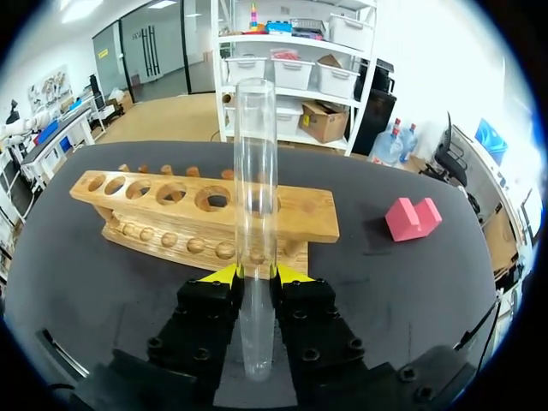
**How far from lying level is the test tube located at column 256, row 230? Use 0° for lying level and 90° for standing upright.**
36°.

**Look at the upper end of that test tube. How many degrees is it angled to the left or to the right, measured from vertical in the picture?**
0°.

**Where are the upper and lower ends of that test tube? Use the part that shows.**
column 257, row 77 and column 257, row 379

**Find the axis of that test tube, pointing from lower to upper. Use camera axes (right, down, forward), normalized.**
(0.00, -1.00, 0.03)

